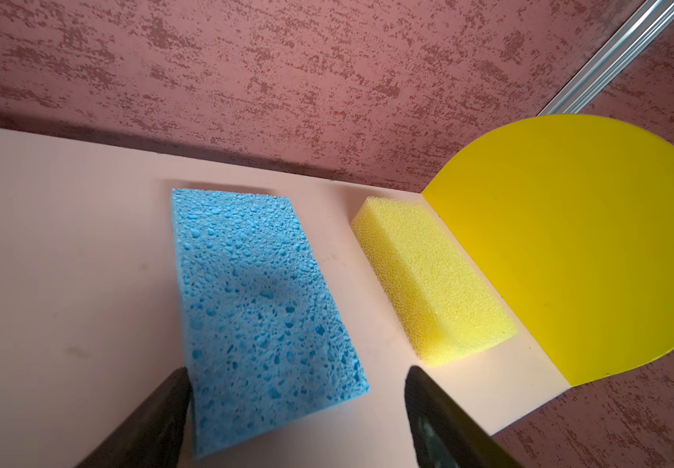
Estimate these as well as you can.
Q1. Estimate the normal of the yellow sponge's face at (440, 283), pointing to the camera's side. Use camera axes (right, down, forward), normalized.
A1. [0.45, -0.66, -0.60]

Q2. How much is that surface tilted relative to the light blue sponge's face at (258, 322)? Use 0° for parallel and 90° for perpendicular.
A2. 1°

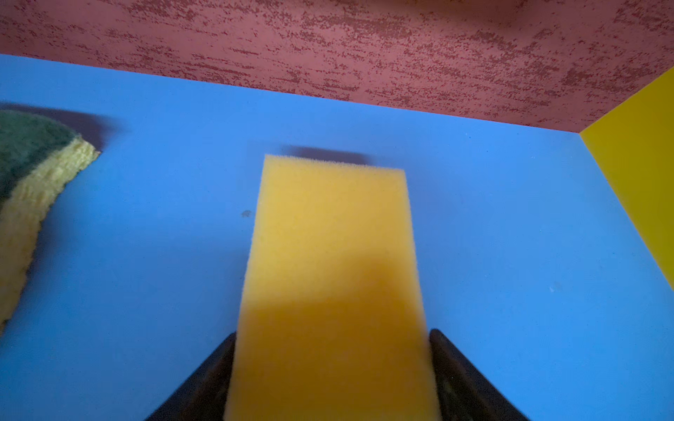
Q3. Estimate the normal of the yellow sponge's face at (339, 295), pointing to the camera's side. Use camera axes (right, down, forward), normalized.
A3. [0.17, -0.47, -0.87]

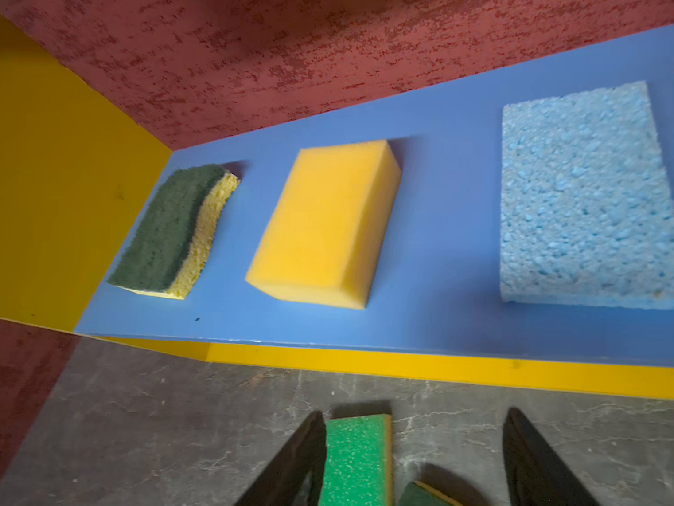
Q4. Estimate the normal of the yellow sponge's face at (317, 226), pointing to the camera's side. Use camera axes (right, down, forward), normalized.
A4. [-0.50, -0.45, -0.74]

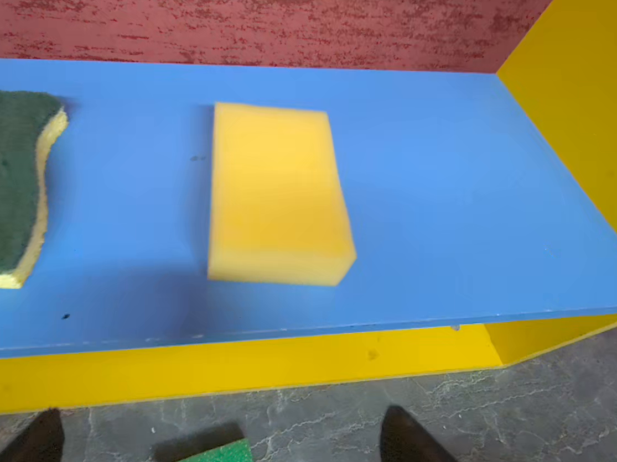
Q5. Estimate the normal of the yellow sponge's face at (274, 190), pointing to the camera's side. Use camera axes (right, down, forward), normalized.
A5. [0.29, -0.52, -0.80]

